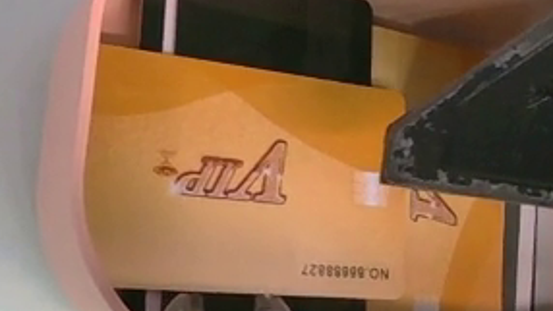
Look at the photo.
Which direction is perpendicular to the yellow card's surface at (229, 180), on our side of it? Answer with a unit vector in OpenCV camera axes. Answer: (0.46, -0.11, -0.88)
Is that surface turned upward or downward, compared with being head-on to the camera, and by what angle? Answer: upward by 5 deg
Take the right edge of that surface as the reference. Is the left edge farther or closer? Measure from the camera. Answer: closer
